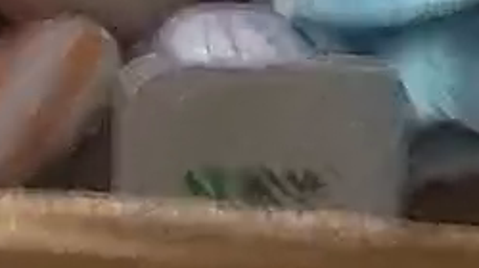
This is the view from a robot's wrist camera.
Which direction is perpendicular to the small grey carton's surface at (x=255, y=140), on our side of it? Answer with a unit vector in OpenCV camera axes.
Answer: x=-0.08, y=-0.04, z=-1.00
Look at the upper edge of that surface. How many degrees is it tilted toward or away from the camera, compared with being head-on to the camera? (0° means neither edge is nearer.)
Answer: away by 2°
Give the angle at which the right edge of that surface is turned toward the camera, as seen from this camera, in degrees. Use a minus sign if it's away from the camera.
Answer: 4
